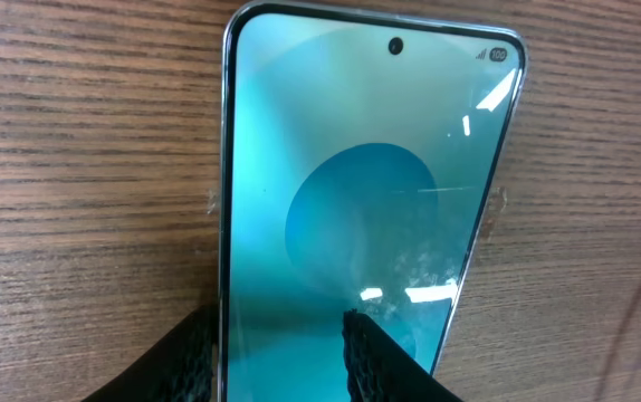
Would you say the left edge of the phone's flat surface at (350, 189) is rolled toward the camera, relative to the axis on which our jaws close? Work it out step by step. Normal (right, down, forward): x=0.32, y=0.38, z=-0.87
Line between the fingertips: x=1.00, y=0.01, z=0.10
Result: yes
